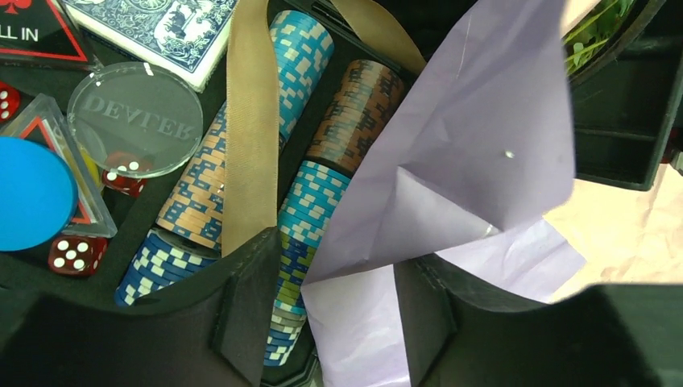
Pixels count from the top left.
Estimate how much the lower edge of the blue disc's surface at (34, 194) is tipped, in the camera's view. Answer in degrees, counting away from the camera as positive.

3

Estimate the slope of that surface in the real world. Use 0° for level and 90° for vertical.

14°

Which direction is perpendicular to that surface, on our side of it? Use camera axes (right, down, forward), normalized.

[0.27, 0.04, -0.96]

